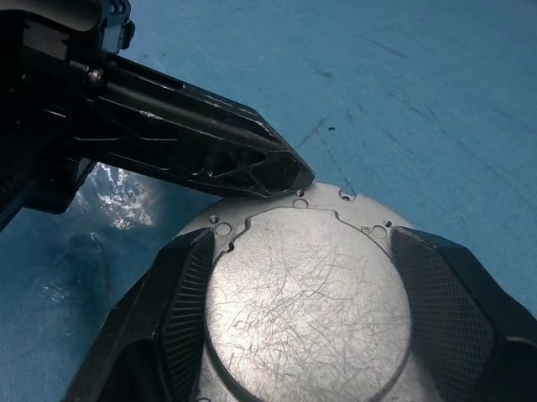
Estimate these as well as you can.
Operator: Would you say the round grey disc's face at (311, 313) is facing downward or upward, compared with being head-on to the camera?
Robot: Upward.
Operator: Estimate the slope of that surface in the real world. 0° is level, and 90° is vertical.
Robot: 5 degrees.
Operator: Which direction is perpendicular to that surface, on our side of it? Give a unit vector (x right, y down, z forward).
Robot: (0.03, -0.60, -0.80)
